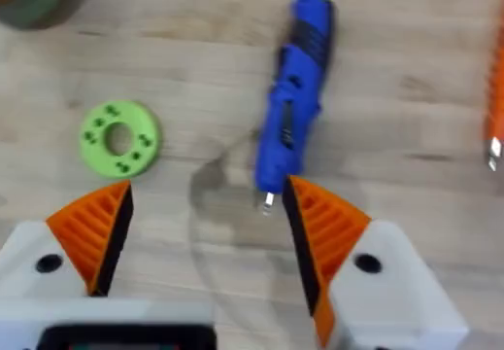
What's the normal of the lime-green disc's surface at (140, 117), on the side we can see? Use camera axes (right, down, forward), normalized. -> x=0.02, y=0.05, z=-1.00
